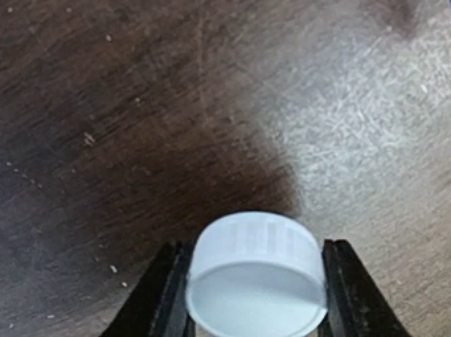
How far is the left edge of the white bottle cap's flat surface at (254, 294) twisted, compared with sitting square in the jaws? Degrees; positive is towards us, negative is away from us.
-1

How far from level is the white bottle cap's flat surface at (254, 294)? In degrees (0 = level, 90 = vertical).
12°

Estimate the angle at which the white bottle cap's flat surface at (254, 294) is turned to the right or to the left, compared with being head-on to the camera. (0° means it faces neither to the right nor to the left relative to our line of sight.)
left by 2°

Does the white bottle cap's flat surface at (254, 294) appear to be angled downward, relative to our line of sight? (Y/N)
Y

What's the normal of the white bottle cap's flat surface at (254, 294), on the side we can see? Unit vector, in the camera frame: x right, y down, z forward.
[-0.08, 0.49, -0.87]

